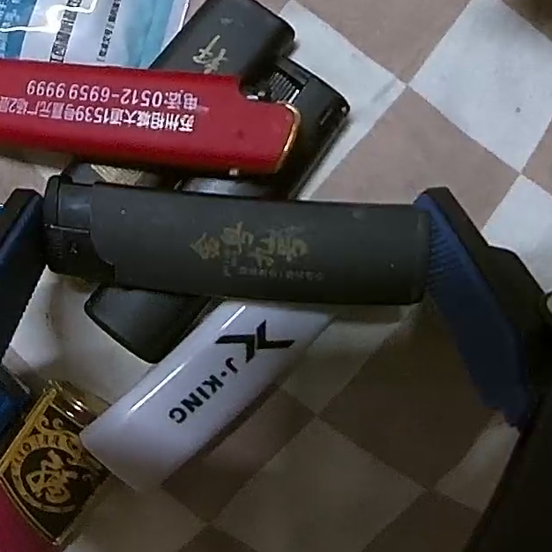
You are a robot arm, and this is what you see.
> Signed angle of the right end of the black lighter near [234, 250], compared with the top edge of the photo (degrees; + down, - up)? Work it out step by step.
Ends: right [430, 261]; left [38, 221]
Result: 6
